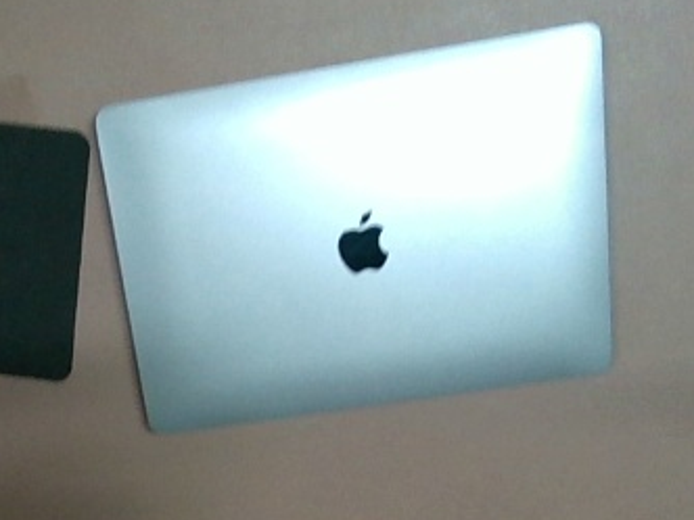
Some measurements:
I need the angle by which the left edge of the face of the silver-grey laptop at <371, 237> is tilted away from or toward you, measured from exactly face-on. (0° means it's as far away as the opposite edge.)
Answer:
10° toward
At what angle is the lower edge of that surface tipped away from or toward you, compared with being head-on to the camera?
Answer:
2° away
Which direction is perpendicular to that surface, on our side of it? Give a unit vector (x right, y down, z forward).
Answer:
(0.15, 0.06, -0.99)
